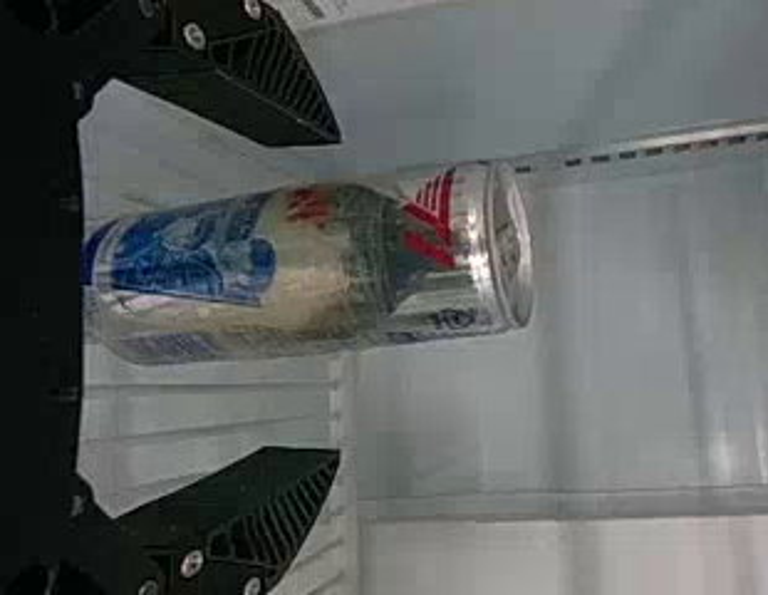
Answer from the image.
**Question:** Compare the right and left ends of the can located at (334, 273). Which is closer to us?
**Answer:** right

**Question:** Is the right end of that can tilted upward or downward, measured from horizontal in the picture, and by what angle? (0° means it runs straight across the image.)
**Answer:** 8° up

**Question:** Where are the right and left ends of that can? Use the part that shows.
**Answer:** (530, 245) and (83, 308)

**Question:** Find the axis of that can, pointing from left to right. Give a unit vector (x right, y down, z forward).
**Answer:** (0.91, -0.12, -0.40)

